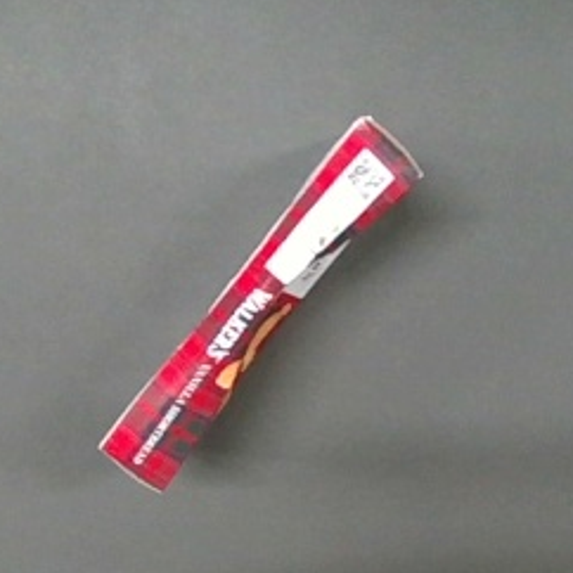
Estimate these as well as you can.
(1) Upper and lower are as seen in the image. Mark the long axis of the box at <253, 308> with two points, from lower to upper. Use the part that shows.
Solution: <123, 470> and <392, 136>
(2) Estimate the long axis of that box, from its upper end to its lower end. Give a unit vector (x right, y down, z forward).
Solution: (-0.63, 0.77, 0.10)
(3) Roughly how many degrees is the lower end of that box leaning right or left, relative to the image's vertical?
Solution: 39° left
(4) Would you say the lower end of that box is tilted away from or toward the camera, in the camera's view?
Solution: away from the camera
